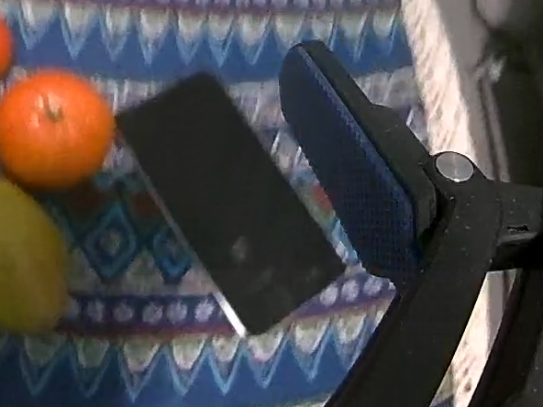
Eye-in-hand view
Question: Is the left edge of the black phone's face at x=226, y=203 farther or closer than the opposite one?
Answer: closer

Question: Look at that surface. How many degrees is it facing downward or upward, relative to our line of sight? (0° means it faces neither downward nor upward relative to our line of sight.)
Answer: 14 deg upward

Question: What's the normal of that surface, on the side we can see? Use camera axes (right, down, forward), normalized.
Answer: (0.36, -0.24, -0.90)

